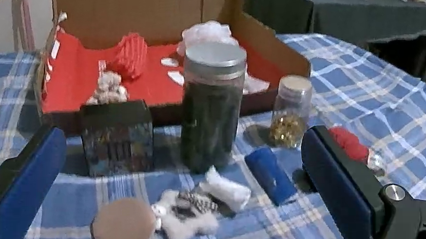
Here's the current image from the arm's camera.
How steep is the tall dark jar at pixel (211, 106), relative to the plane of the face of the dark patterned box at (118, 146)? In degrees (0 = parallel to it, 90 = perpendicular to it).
3 degrees.
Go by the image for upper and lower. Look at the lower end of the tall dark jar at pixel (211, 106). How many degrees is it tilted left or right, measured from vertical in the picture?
5 degrees left.
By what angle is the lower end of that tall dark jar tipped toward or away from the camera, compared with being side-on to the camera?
32 degrees away.
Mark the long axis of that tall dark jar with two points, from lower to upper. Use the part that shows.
(205, 174) and (216, 38)
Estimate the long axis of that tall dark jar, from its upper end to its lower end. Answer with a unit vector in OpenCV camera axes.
x=-0.07, y=0.84, z=0.54
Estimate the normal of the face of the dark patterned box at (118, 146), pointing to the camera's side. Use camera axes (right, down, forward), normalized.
x=0.39, y=0.56, z=-0.73
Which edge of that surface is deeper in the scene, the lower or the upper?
Lower.
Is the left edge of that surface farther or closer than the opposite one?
Closer.
